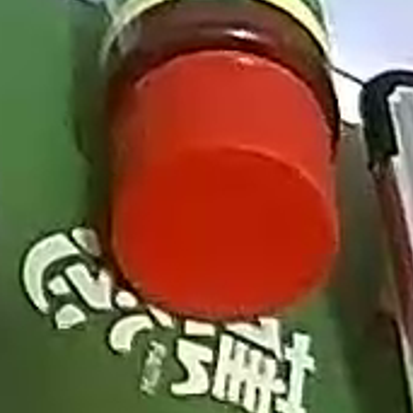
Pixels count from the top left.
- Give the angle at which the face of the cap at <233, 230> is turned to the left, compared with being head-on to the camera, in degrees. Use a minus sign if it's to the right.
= -2
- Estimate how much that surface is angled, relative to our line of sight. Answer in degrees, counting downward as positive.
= 41
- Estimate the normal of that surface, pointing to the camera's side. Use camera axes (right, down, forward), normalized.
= [0.01, 0.65, -0.76]
